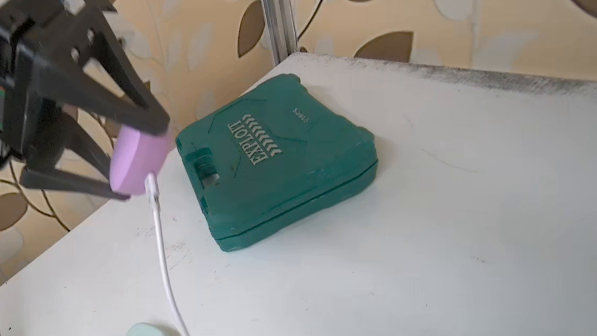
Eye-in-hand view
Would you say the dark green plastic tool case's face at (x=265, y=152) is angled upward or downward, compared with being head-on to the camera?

Upward

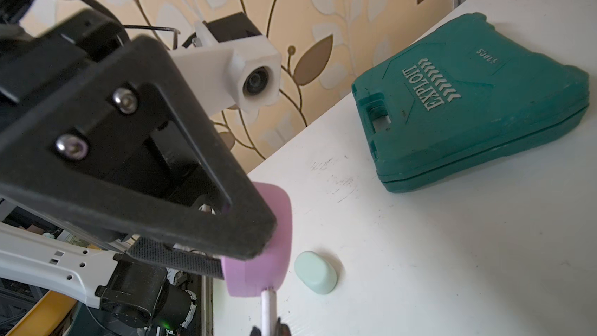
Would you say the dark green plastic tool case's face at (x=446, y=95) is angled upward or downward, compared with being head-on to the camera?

Upward

